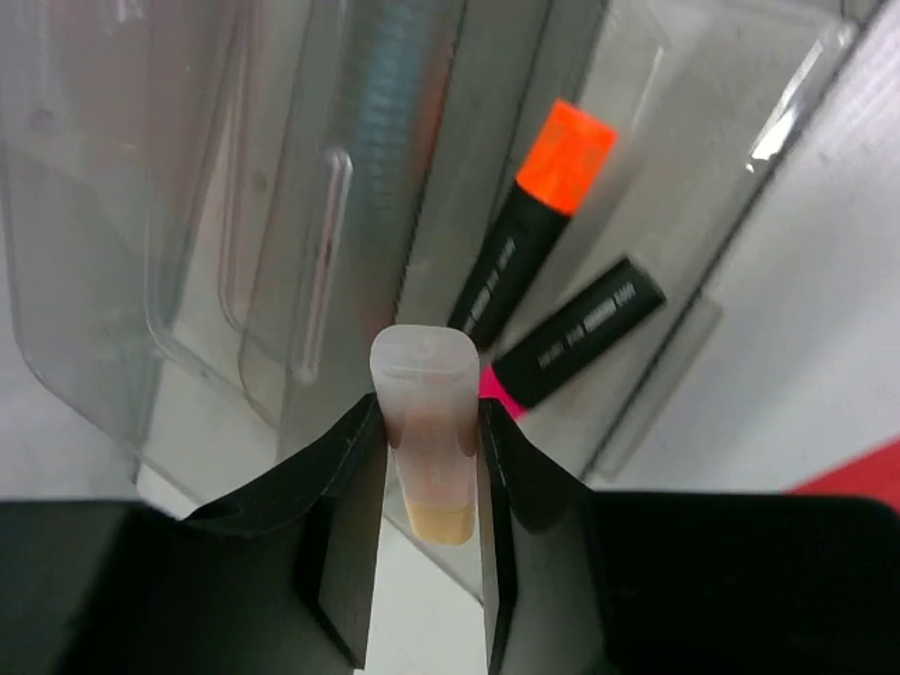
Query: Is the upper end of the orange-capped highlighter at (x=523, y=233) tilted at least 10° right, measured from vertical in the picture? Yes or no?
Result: yes
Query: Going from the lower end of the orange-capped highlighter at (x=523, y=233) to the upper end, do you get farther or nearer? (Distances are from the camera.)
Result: nearer
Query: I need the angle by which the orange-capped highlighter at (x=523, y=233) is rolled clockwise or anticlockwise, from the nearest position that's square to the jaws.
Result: clockwise by 23°
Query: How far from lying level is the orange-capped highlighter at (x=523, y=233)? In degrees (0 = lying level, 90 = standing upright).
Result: 3°
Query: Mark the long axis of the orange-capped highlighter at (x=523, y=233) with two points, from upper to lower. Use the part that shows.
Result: (x=585, y=112) and (x=466, y=343)
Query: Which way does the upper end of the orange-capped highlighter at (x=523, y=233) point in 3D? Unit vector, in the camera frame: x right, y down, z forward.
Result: x=0.37, y=-0.76, z=-0.53
